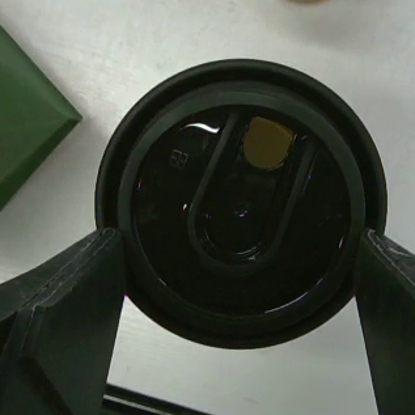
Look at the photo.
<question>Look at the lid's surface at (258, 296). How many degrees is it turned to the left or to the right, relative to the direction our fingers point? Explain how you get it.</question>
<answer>Normal (right, down, forward): x=-0.01, y=0.18, z=-0.98
Fingers: x=0.04, y=-0.83, z=0.56
Result: 4° right</answer>
